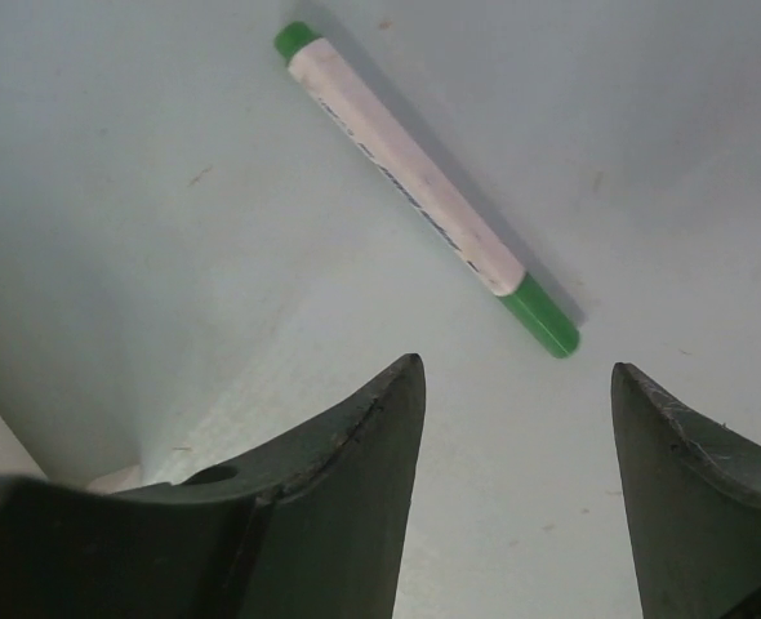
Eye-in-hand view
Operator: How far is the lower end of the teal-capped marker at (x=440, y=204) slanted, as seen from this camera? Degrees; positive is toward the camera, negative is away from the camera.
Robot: -6
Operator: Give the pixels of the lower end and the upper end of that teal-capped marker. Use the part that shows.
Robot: (x=572, y=352) and (x=283, y=29)
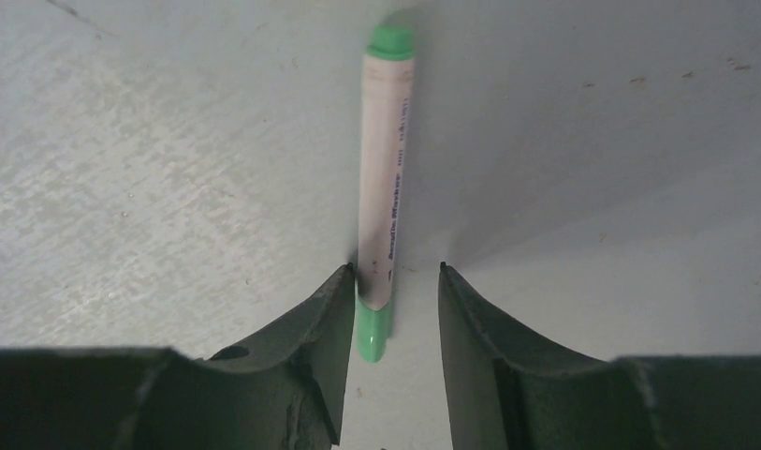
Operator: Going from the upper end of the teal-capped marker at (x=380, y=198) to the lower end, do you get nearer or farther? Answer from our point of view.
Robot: Farther.
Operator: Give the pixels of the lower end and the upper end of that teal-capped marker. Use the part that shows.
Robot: (x=371, y=362) and (x=391, y=27)
